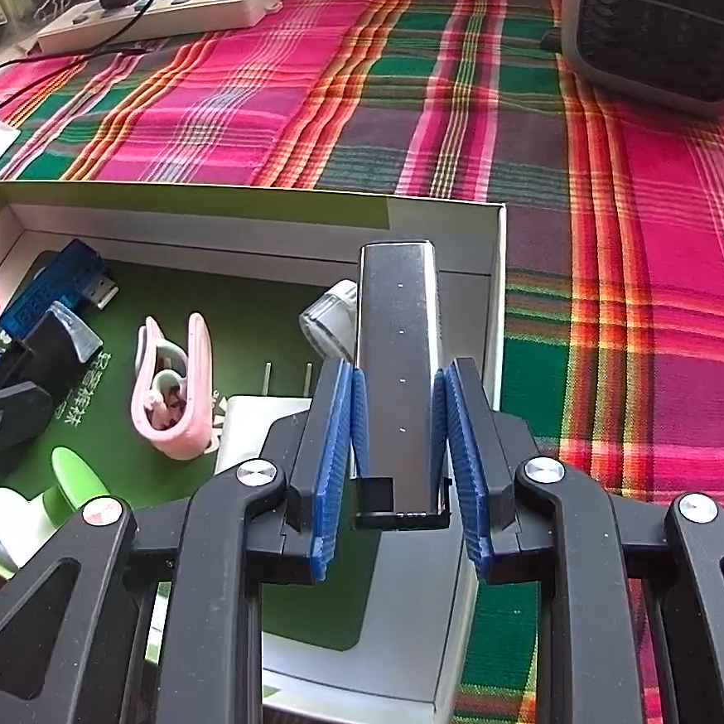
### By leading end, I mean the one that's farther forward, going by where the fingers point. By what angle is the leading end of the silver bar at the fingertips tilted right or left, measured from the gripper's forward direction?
left by 1 degree

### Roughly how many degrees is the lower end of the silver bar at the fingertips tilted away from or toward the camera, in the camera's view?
toward the camera by 27 degrees

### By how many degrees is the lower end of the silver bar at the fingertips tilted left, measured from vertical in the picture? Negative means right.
-2

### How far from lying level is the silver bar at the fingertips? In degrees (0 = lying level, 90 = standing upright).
2 degrees

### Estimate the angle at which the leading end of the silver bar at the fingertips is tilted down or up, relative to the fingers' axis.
up by 35 degrees

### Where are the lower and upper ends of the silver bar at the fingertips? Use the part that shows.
(406, 529) and (396, 242)

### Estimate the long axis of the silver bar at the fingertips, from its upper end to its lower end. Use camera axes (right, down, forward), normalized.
x=-0.01, y=0.89, z=-0.46

